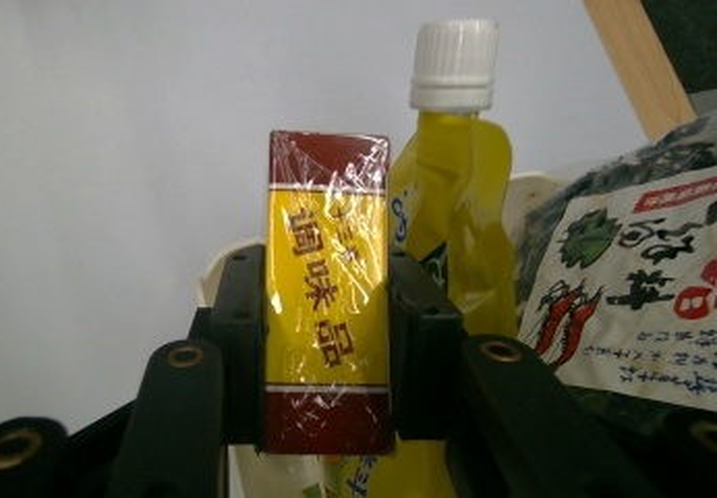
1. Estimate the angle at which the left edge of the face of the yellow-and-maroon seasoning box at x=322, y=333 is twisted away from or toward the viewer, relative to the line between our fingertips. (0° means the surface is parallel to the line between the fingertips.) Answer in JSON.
{"direction": "none", "degrees": 0}
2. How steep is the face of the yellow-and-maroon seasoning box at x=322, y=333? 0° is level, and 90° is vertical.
6°
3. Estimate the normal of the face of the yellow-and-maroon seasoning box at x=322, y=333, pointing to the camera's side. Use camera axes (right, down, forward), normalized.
x=0.18, y=-0.16, z=-0.97
